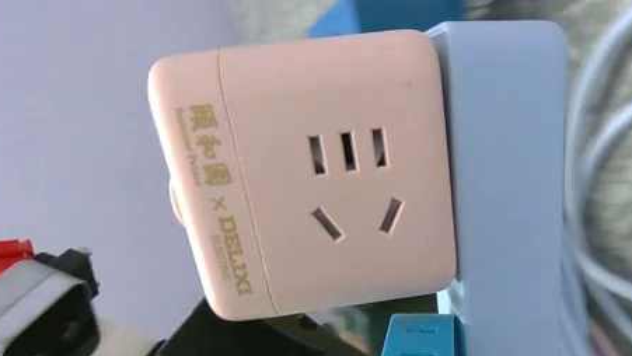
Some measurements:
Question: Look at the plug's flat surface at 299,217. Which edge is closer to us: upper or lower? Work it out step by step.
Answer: Normal (right, down, forward): [0.04, 0.16, -0.99]
Result: Upper.

